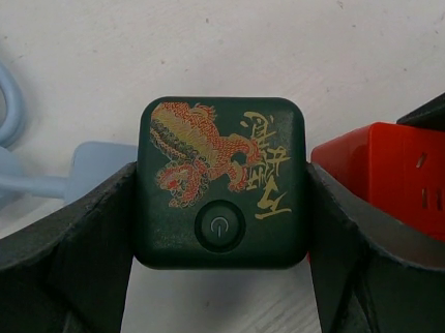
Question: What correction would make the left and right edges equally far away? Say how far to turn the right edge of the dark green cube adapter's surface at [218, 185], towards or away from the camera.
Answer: Turn it 3° away from the camera.

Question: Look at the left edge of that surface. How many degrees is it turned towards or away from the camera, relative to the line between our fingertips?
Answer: 0°.

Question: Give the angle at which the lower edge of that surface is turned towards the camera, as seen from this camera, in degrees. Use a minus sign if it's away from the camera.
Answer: 6

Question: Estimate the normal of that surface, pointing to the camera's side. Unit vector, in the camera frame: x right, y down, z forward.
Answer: x=-0.04, y=-0.14, z=-0.99

